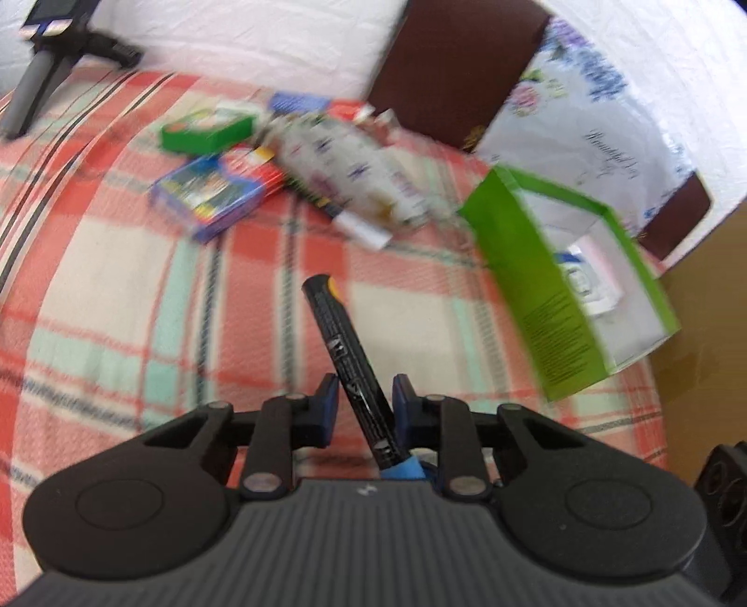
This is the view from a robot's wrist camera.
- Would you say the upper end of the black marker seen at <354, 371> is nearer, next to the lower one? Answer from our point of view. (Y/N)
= N
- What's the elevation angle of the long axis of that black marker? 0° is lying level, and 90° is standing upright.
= 3°.
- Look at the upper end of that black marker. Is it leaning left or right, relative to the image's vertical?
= Left.
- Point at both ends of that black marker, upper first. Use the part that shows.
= <313, 275> and <396, 465>
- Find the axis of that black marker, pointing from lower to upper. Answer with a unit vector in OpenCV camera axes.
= x=-0.41, y=-0.86, z=0.31
